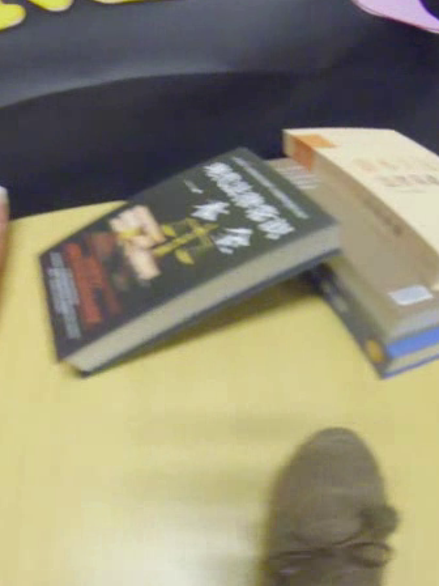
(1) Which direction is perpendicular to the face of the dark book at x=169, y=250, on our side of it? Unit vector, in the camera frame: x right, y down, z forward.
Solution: x=-0.31, y=-0.54, z=-0.78
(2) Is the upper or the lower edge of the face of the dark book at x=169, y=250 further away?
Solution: upper
